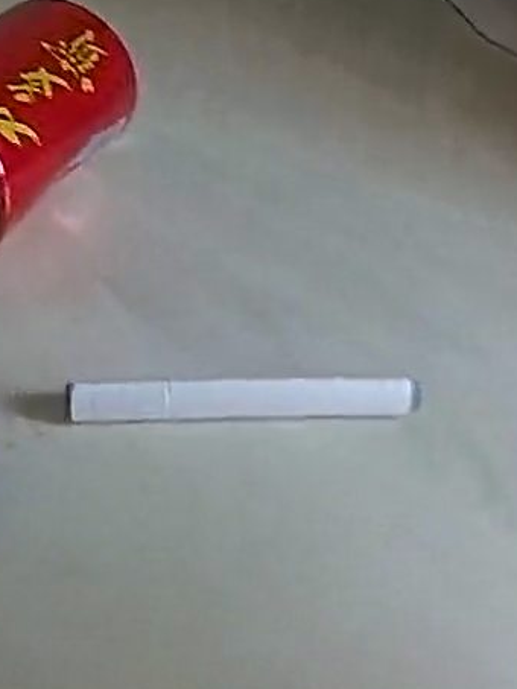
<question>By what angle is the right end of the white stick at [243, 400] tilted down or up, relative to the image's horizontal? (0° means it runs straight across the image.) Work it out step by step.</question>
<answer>Ends: right [420, 399]; left [64, 405]
Result: up by 1 degree</answer>
